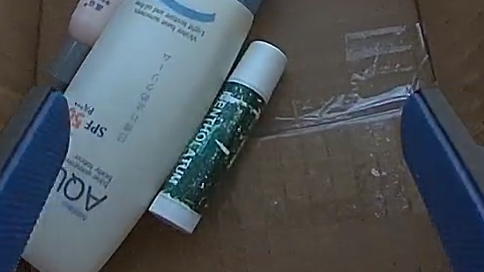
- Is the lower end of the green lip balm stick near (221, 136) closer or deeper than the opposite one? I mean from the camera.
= Closer.
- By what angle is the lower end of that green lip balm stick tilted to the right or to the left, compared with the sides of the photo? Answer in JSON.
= {"direction": "left", "degrees": 31}
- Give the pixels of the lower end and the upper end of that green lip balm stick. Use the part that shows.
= (166, 225) and (274, 46)
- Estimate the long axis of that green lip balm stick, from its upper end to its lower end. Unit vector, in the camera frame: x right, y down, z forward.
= [-0.49, 0.86, -0.16]
